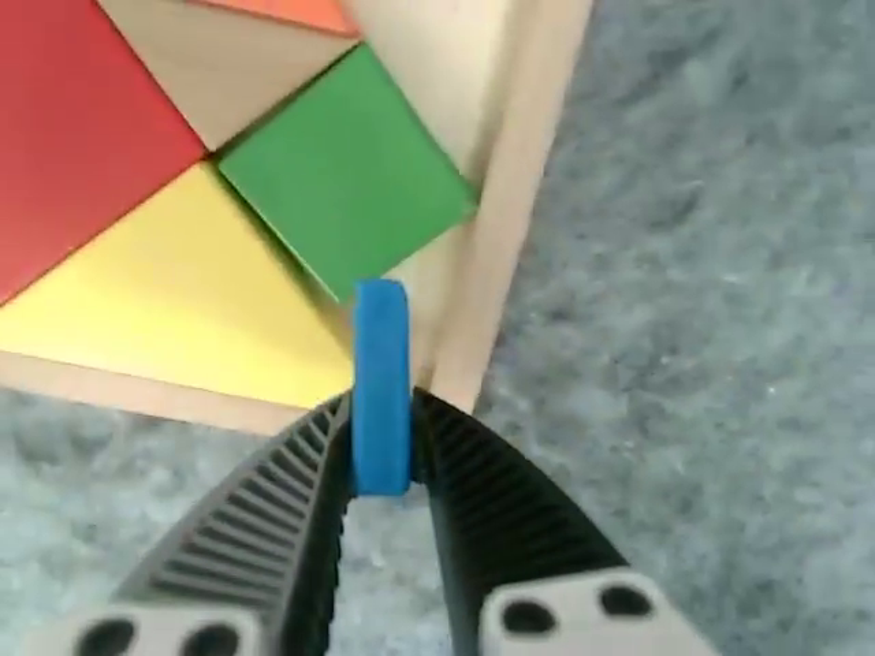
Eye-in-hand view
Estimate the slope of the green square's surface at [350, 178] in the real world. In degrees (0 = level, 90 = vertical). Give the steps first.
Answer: Normal (right, down, forward): (-0.01, 0.39, -0.92)
Up: (-0.02, 0.41, -0.91)
Result: 1°.
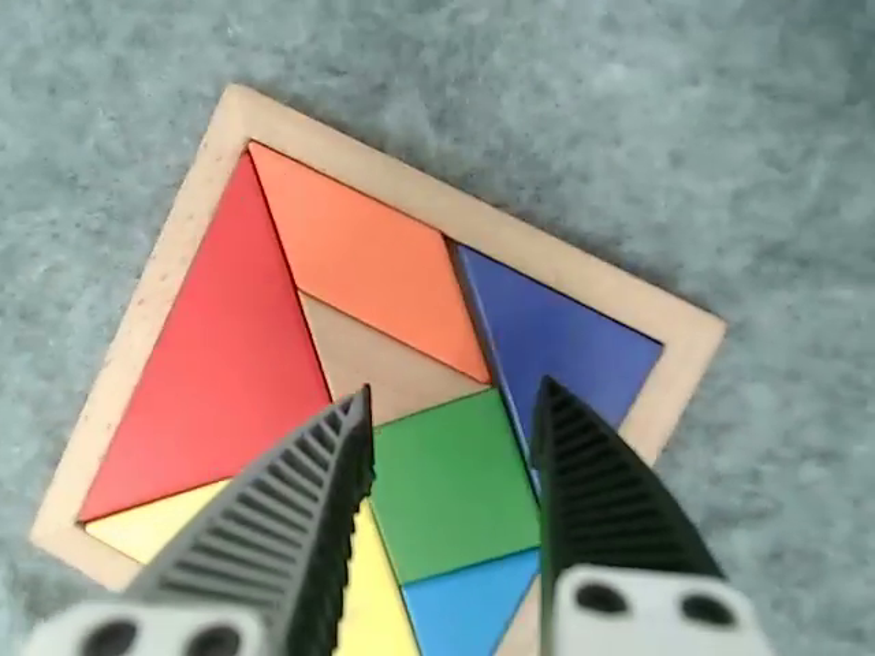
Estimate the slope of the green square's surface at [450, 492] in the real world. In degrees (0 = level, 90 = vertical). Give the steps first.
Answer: Normal (right, down, forward): (-0.12, 0.05, -0.99)
Up: (-0.11, 0.02, -0.99)
Result: 2°.
